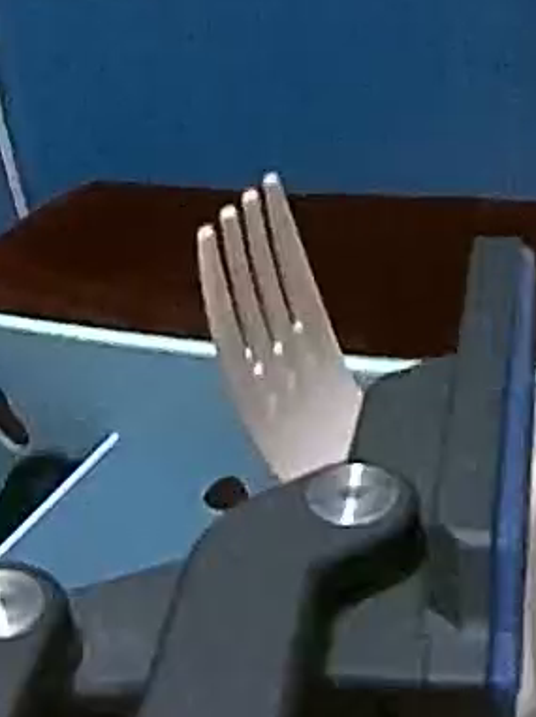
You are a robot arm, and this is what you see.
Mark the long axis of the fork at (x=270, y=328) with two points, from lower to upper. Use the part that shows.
(x=308, y=475) and (x=236, y=180)
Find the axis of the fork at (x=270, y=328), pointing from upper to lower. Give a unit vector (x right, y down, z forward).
[0.22, 0.93, 0.28]
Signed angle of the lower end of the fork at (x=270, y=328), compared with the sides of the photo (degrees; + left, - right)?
-14
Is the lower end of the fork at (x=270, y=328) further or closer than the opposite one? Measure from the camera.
further
